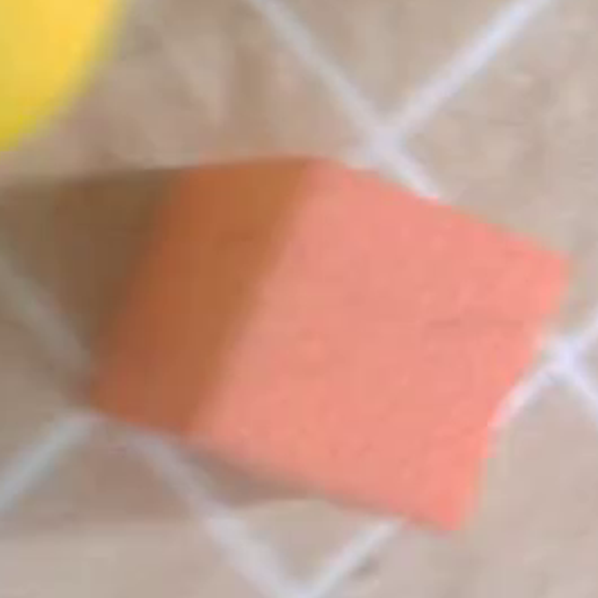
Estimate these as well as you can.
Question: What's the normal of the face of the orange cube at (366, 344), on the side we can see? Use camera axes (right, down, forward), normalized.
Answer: [0.43, 0.00, -0.90]

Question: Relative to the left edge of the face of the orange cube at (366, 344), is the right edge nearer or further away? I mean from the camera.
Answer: further away

